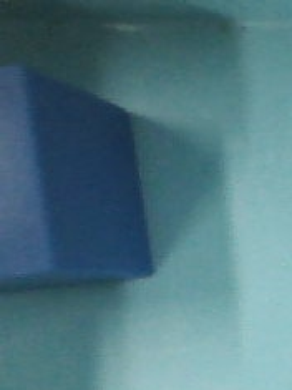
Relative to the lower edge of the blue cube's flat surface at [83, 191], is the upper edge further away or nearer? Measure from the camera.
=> Further away.
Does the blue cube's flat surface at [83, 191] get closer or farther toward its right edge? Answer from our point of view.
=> Farther.
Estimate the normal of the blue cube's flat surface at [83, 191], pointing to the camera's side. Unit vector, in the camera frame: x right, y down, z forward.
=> (0.86, -0.18, -0.47)
